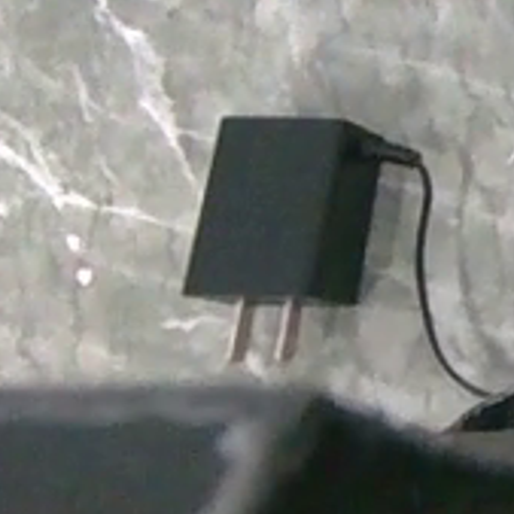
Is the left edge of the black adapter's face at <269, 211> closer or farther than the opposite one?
Farther.
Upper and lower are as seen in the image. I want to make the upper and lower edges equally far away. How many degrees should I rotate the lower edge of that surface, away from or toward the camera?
Turn it 12° away from the camera.
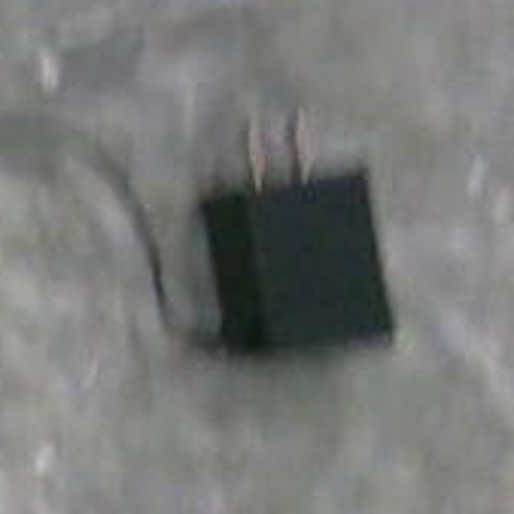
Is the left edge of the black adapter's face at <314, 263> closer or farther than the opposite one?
Closer.
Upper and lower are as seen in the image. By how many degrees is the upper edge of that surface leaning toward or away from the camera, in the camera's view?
5° away.
